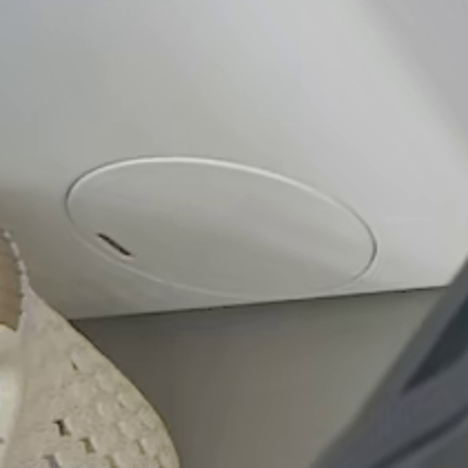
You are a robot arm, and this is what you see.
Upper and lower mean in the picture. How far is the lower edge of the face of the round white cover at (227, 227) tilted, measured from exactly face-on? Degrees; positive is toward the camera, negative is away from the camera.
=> -63
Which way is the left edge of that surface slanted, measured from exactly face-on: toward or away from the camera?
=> Away.
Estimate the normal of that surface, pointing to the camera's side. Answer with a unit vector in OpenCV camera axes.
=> [-0.23, 0.87, -0.44]
